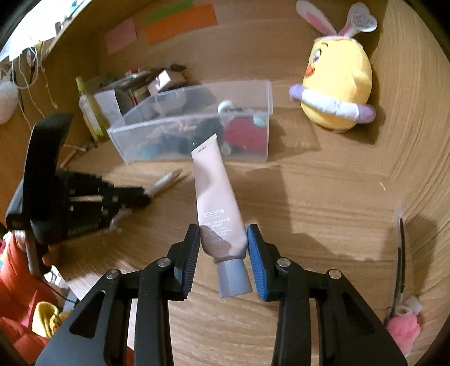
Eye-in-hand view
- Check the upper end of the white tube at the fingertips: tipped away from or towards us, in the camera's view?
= away
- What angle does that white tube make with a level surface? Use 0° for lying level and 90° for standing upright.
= 9 deg
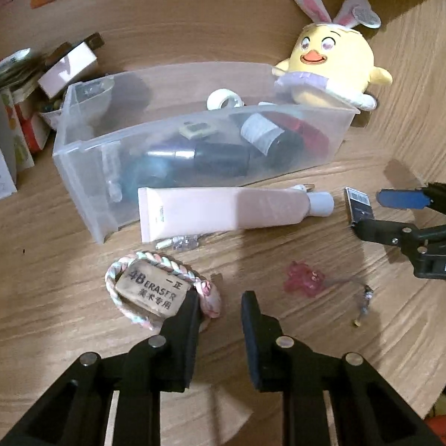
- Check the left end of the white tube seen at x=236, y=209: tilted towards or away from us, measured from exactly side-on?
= towards
